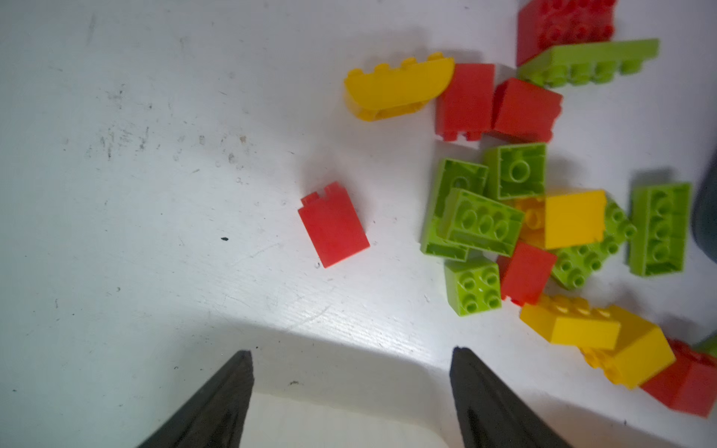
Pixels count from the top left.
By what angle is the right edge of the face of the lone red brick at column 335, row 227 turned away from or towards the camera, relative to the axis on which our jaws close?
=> 2° away
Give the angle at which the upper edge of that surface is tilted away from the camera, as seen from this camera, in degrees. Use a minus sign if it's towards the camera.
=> -10
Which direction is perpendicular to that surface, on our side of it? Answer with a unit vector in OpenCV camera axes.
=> (0.07, 0.15, -0.99)
